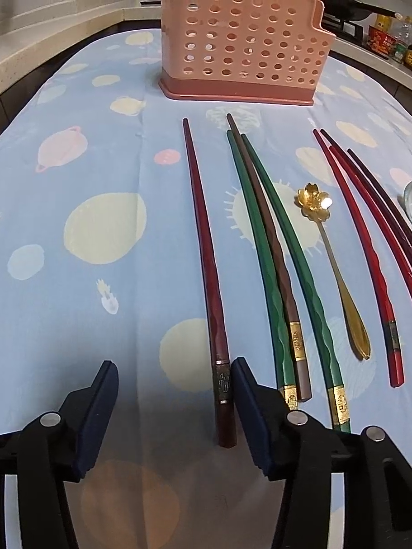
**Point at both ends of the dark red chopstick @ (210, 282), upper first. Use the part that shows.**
(184, 118) and (226, 447)

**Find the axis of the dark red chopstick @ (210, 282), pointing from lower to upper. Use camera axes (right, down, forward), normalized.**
[-0.11, -0.88, 0.47]

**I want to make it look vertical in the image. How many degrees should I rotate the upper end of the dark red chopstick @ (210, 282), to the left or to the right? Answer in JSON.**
{"turn": "right", "degrees": 7}

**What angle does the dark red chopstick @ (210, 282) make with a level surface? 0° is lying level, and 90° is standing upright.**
0 deg

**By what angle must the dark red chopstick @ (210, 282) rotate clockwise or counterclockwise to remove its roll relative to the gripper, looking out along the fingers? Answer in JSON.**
{"turn": "CW", "degrees": 4}

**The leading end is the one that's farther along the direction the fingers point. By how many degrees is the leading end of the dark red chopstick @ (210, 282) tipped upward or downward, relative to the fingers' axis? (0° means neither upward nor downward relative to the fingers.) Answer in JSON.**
{"direction": "up", "degrees": 50}

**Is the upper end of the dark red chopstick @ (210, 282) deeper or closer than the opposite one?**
deeper

